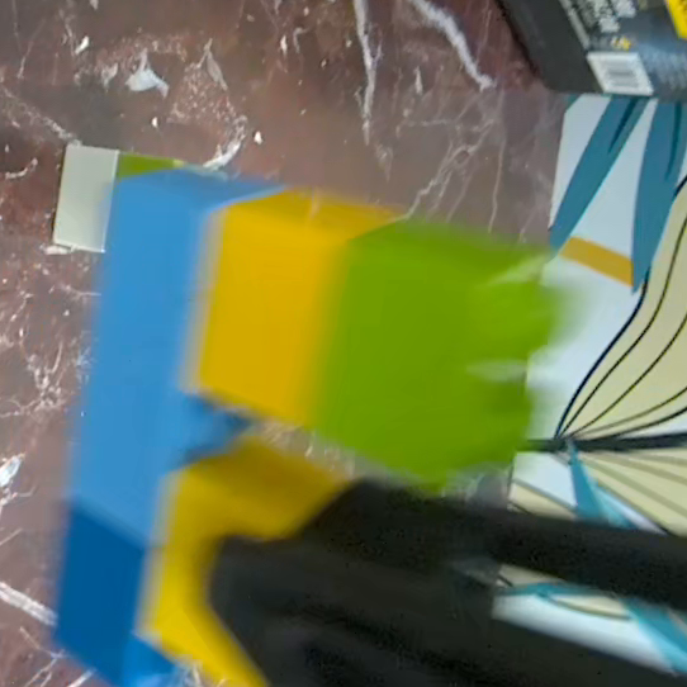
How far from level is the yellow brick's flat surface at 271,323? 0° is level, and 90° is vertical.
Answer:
75°
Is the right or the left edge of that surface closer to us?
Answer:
Right
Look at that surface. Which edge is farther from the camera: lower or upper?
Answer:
Lower
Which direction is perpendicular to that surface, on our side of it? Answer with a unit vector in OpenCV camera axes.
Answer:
[-0.15, 0.28, -0.95]
